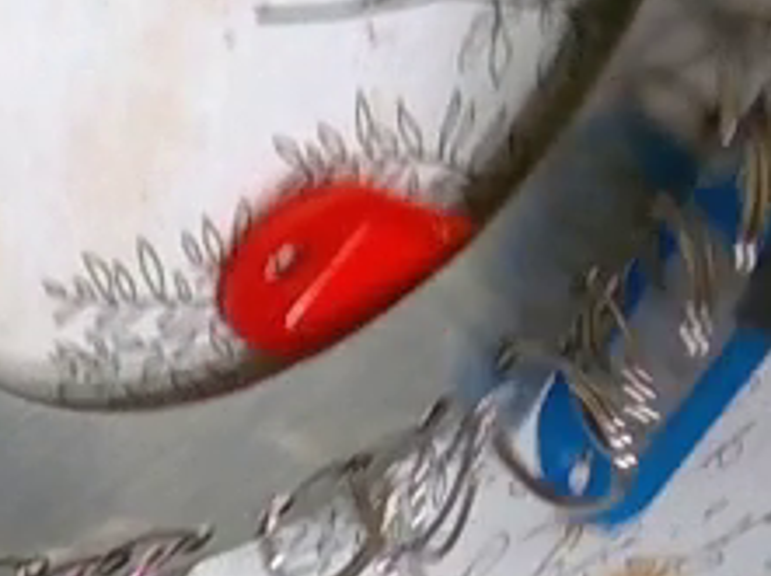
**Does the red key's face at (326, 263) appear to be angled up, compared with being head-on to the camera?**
nope

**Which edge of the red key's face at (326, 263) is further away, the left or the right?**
right

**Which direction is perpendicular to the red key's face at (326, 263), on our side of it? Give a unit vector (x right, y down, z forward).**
x=0.58, y=0.52, z=-0.62

